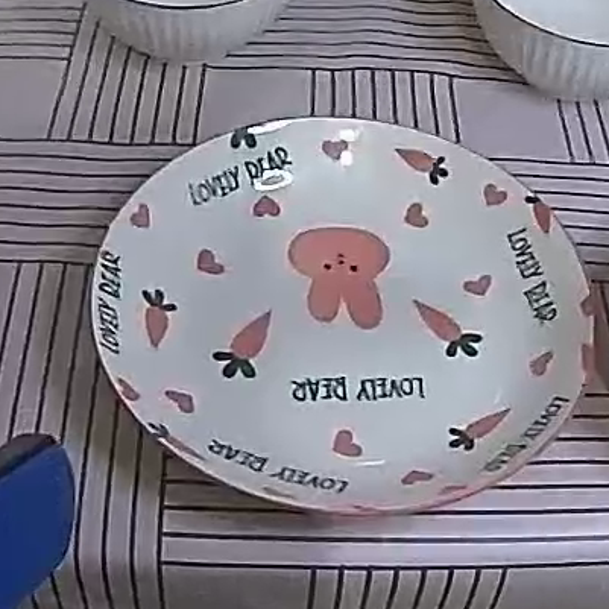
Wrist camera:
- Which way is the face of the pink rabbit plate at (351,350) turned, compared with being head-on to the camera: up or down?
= Up
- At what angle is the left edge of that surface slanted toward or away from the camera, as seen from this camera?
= Toward by 4 degrees
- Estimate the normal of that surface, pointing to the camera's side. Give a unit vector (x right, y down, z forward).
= [0.03, -0.63, -0.78]
